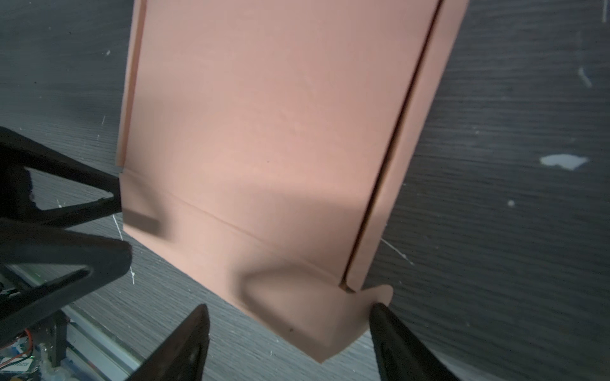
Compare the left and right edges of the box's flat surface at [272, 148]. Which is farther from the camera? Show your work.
Normal (right, down, forward): (-0.34, 0.06, -0.94)
Result: Left.

